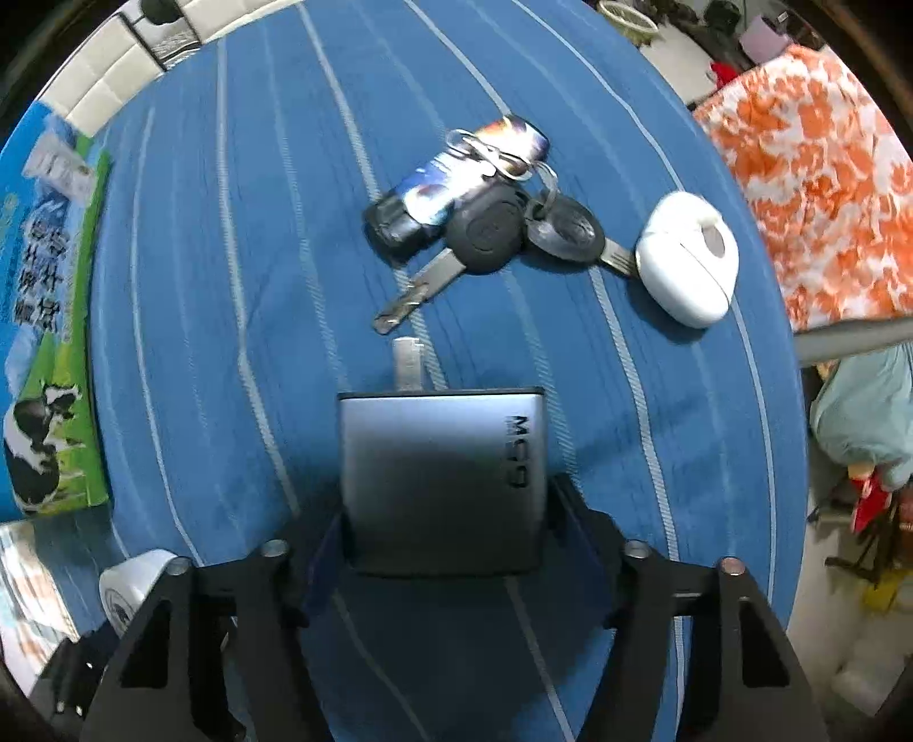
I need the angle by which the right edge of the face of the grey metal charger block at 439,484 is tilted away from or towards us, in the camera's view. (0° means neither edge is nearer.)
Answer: 3° towards
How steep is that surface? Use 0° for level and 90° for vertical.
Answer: 5°
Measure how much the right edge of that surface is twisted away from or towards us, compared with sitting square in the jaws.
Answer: 1° towards
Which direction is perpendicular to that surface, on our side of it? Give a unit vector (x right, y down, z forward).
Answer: [-0.01, -0.14, -0.99]
